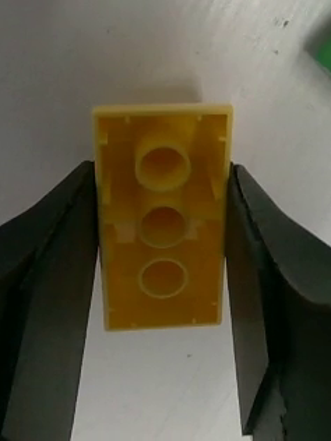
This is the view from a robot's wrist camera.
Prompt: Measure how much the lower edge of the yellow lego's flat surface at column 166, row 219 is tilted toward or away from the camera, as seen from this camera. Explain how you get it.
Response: Normal (right, down, forward): [0.05, 0.43, -0.90]
Result: away by 26 degrees

